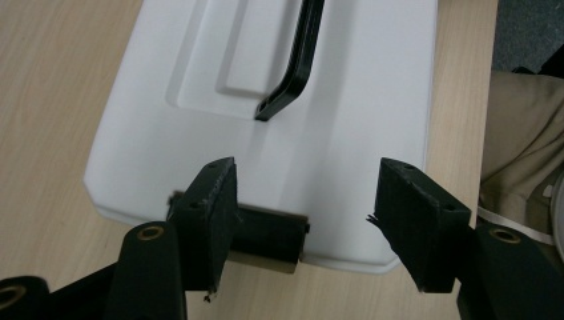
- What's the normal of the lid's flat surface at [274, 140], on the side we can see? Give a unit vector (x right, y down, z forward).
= (-0.05, -0.27, -0.96)
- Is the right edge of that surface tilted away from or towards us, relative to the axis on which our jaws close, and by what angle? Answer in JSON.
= {"direction": "towards", "degrees": 3}
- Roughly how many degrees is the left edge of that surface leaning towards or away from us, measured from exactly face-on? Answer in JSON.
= {"direction": "away", "degrees": 5}
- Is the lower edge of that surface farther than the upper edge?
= No
